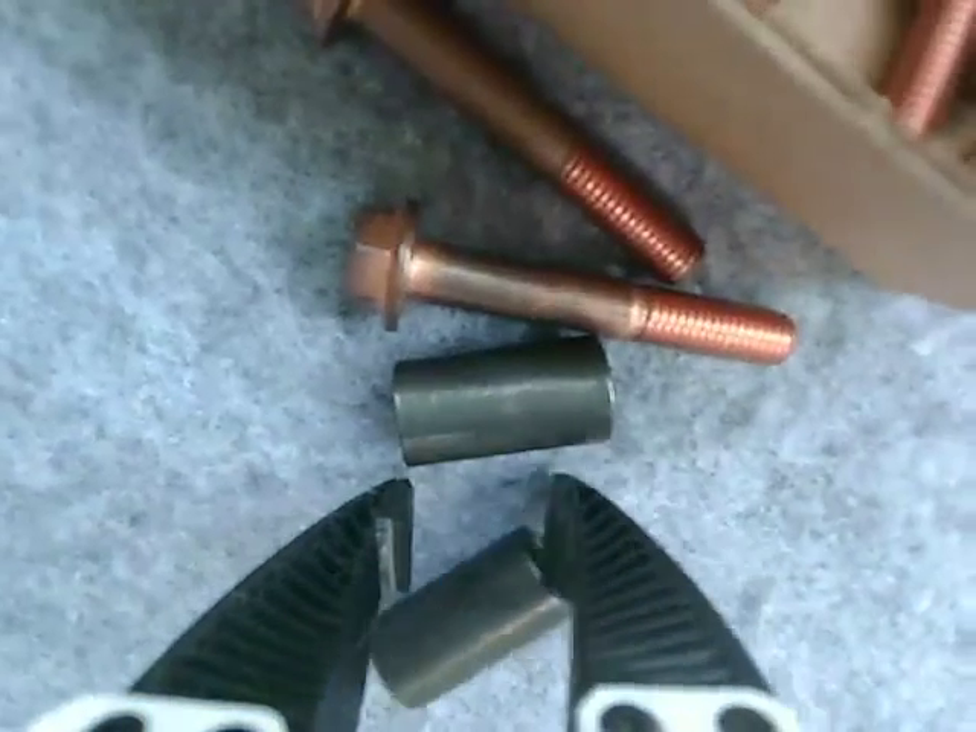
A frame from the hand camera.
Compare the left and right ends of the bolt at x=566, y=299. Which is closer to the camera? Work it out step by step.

Ends: right x=796, y=342; left x=348, y=259
Axis, left to right (right, down, forward): [0.98, 0.17, 0.12]
Result: Left

